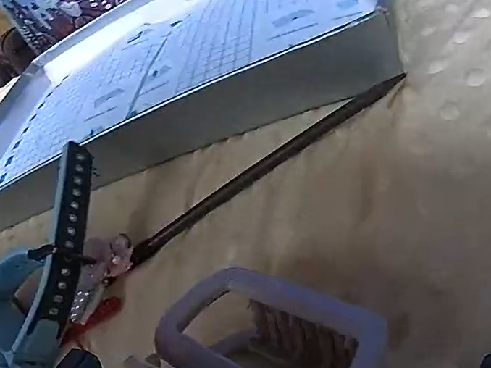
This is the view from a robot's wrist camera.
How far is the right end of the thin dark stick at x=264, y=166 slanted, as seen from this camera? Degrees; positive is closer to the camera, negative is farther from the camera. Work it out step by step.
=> Ends: right x=403, y=75; left x=128, y=262
Axis, left to right (right, down, forward): [0.82, -0.56, -0.10]
Result: 3
